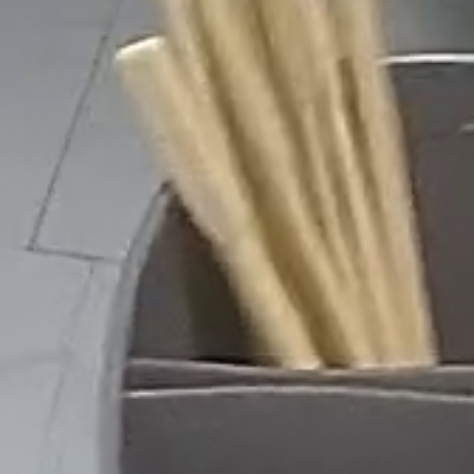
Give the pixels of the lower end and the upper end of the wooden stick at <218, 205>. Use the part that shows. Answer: <301, 370> and <135, 40>
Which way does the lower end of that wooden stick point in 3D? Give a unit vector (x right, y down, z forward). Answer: [0.42, 0.83, 0.37]
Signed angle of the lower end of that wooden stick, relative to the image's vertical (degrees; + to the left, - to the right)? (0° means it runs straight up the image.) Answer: -27
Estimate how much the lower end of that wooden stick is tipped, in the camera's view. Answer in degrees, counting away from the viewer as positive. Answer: 21
